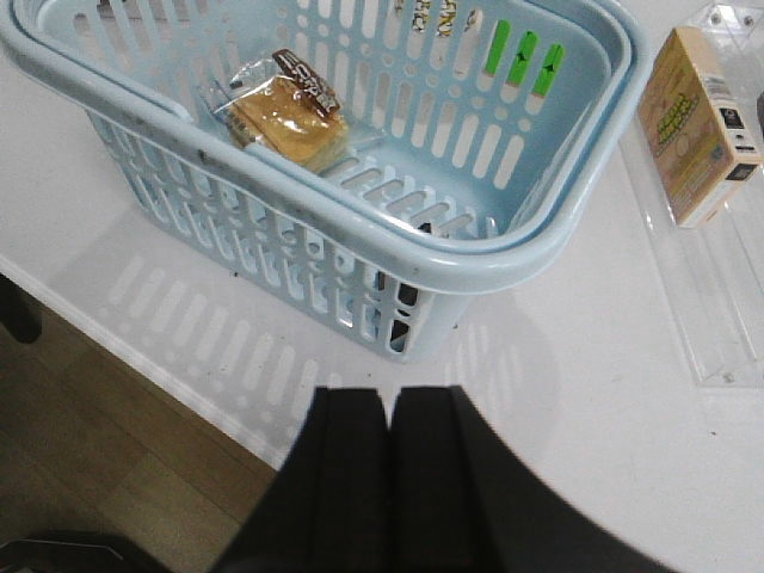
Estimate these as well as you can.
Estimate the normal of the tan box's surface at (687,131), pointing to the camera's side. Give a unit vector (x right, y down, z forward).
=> [-0.99, -0.03, -0.11]
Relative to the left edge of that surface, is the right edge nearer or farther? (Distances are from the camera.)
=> Nearer.
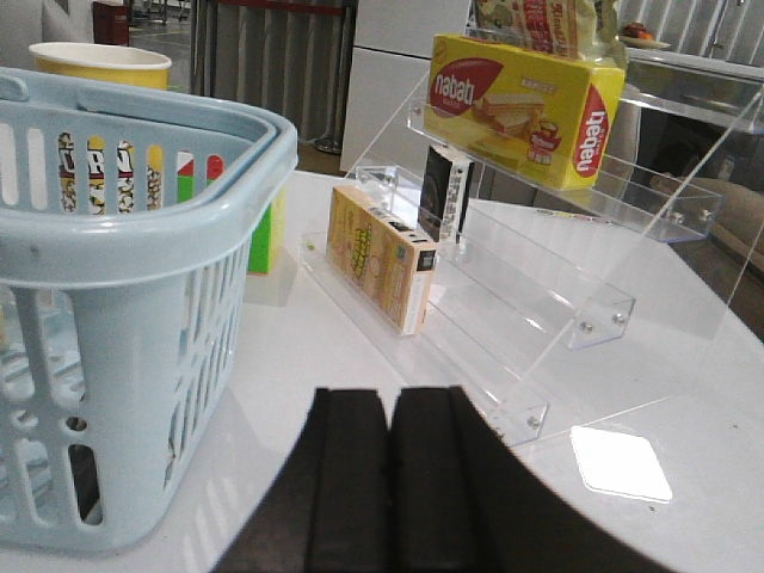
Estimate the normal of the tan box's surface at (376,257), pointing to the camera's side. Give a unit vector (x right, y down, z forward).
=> [-0.86, 0.11, -0.50]
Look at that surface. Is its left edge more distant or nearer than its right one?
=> More distant.
